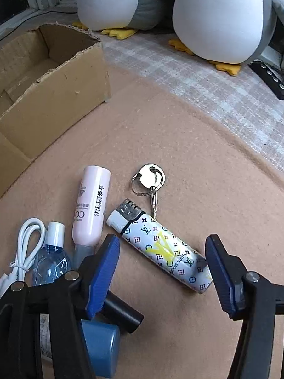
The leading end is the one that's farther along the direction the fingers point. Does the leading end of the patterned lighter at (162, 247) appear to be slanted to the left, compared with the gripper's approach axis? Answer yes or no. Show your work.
Ends: left (115, 208); right (211, 283)
Axis, right to left (right, down, forward): x=-0.76, y=-0.61, z=0.24
Fingers: x=0.09, y=-0.26, z=0.96
Result: Yes

